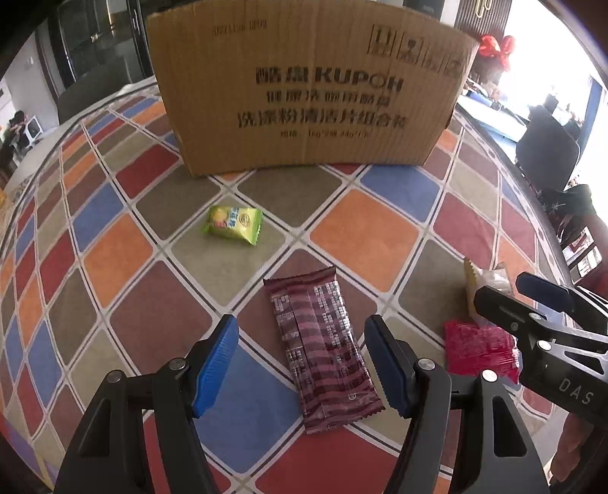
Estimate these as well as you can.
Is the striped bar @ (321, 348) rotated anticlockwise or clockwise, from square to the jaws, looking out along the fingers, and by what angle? 19 deg anticlockwise
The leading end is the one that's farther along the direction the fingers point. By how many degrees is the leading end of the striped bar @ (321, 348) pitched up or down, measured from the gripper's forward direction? 48 deg up
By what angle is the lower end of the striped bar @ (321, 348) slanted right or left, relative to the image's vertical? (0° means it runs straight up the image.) 16 deg right
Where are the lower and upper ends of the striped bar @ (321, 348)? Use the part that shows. (344, 426) and (299, 268)
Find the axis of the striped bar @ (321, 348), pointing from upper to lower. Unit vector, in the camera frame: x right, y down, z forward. (0.26, 0.85, -0.47)
